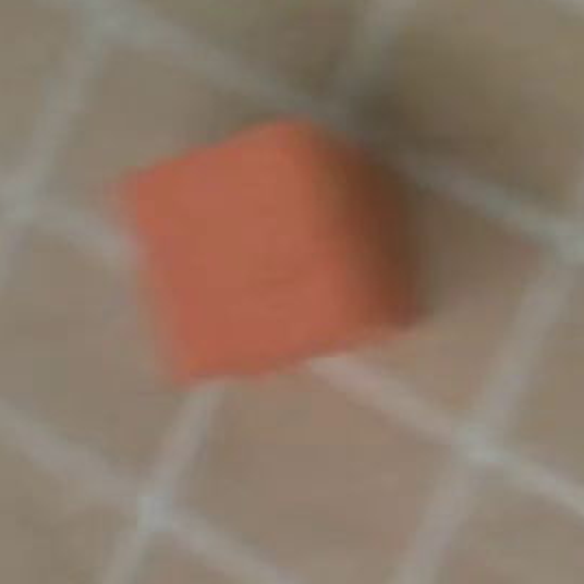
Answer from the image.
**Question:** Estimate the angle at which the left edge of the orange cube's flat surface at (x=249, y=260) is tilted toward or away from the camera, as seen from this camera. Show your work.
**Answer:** Normal (right, down, forward): (-0.32, -0.01, -0.95)
Result: 20° away

